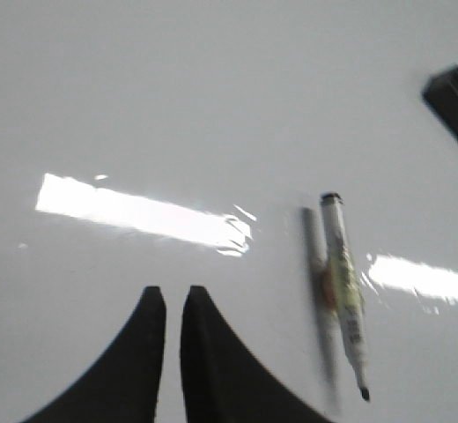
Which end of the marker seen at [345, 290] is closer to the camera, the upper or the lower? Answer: lower
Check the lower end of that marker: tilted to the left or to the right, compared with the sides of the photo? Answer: right
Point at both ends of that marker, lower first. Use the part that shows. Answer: [364, 400] and [329, 193]
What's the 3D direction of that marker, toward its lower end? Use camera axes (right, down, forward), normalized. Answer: (0.07, 0.95, -0.32)
